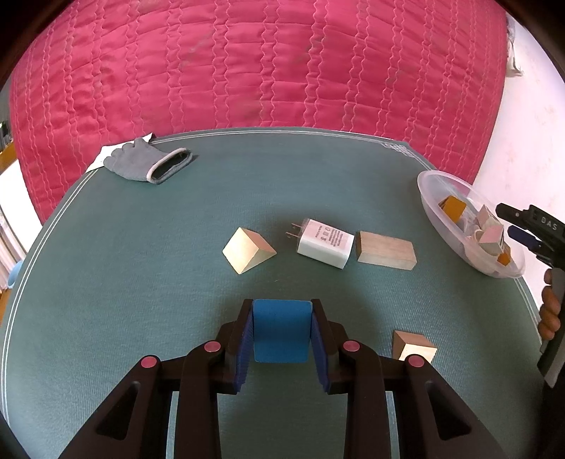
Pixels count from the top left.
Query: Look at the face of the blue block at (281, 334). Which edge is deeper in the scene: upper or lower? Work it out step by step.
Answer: Normal (right, down, forward): [-0.01, 0.10, -0.99]
Result: the lower edge
